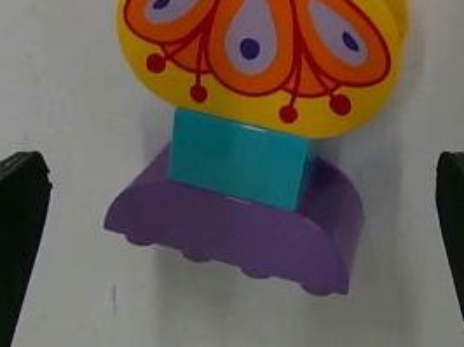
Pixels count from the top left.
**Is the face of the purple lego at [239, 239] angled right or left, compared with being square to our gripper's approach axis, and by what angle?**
17° left

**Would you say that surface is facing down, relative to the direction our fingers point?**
no

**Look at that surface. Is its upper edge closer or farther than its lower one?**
closer

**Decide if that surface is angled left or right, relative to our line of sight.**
left

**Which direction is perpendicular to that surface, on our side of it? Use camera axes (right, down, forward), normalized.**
[-0.29, 0.45, -0.85]

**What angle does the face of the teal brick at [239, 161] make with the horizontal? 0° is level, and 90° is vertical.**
0°

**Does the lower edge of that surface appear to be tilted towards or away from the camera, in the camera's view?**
away from the camera

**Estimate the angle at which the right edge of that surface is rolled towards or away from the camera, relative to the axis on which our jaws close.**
14° towards the camera

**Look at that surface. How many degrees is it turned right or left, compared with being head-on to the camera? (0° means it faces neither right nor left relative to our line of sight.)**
18° left

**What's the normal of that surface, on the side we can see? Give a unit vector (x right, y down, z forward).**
[-0.28, 0.43, -0.86]

